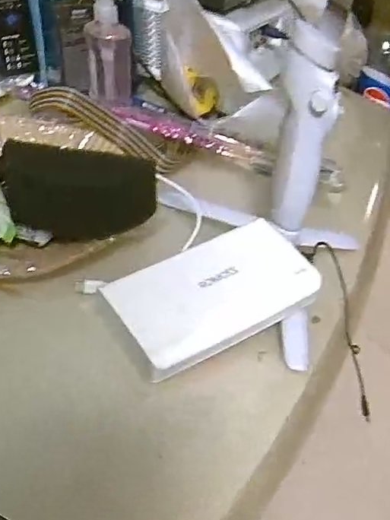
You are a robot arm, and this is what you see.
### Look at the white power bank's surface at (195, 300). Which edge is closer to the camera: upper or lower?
lower

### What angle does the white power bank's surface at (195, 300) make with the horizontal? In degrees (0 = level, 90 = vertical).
9°

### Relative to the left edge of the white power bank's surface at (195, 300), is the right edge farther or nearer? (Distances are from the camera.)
farther

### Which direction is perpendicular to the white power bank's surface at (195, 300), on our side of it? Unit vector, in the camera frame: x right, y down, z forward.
(0.12, -0.72, -0.68)

